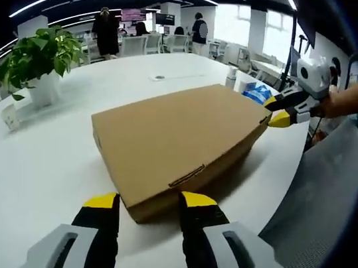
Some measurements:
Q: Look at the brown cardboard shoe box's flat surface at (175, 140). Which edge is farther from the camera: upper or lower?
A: Upper
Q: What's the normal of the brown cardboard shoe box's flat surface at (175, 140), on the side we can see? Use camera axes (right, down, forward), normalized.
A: x=0.09, y=-0.75, z=-0.66
